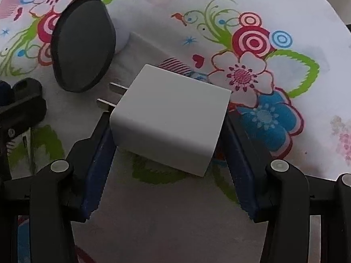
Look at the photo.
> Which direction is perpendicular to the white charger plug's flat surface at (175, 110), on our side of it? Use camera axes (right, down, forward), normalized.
(0.06, -0.50, -0.86)
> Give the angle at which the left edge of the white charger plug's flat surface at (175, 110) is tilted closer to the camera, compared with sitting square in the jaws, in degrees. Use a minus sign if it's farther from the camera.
2
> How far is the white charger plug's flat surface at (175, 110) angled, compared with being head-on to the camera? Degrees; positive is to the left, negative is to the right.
-4
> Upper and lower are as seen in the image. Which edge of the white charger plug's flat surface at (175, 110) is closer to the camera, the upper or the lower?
lower
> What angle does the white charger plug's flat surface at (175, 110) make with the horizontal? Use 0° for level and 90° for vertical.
12 deg
